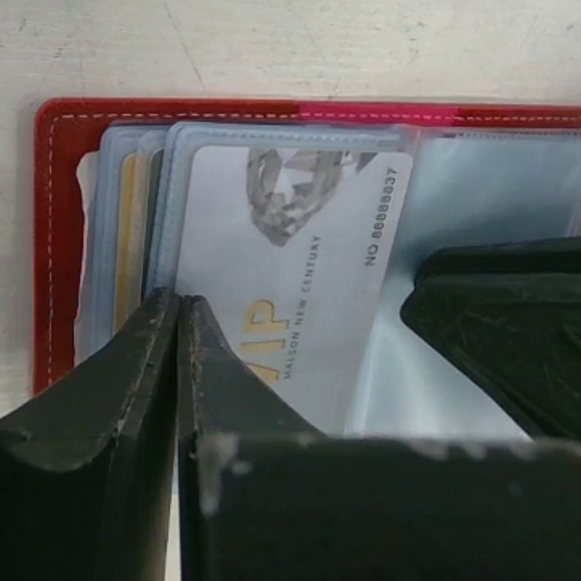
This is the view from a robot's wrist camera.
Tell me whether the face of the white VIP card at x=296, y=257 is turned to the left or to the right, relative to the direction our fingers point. right
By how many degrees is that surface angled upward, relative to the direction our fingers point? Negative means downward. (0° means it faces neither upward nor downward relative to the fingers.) 26
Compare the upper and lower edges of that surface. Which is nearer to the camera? upper
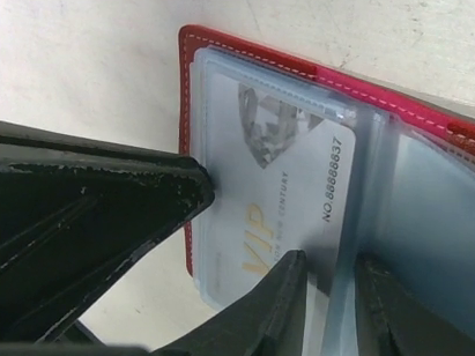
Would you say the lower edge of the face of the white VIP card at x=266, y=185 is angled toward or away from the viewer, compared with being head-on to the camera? away
